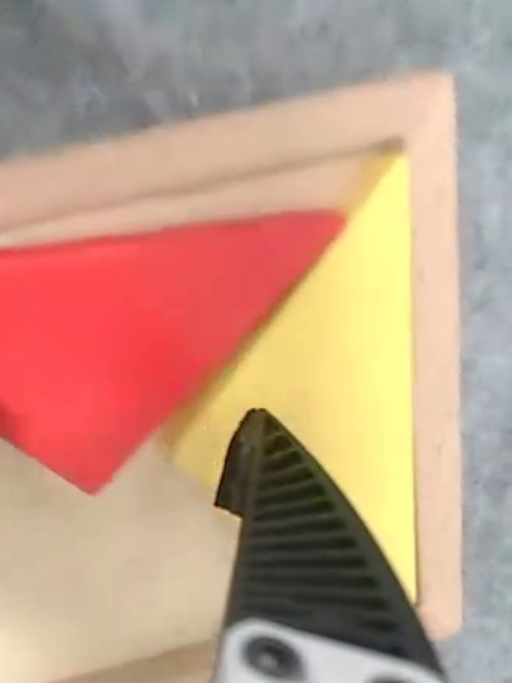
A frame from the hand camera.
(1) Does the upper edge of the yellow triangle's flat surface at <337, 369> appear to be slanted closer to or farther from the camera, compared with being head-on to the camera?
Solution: closer to the camera
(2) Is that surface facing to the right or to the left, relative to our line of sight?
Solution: to the right
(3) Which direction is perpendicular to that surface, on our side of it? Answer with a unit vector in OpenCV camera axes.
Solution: (0.43, 0.31, -0.85)
